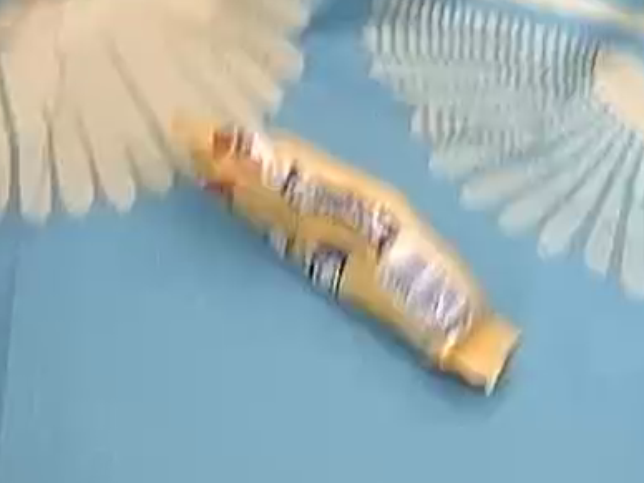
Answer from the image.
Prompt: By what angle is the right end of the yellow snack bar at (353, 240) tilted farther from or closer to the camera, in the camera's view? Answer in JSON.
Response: {"direction": "closer", "degrees": 8}

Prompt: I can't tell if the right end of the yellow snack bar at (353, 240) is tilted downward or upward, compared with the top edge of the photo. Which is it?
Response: down

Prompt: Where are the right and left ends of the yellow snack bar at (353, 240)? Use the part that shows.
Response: (511, 365) and (189, 121)

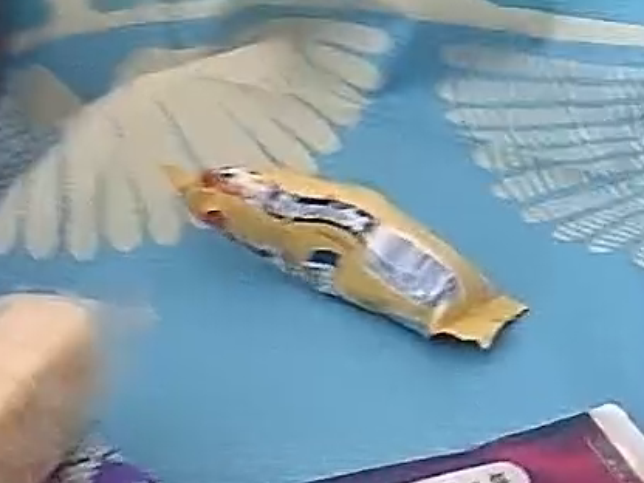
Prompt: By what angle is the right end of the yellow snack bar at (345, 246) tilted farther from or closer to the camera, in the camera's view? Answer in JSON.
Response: {"direction": "closer", "degrees": 23}

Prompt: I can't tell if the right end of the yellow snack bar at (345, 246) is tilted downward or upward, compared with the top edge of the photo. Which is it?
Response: down

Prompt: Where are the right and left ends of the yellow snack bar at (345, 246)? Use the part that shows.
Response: (515, 329) and (172, 171)

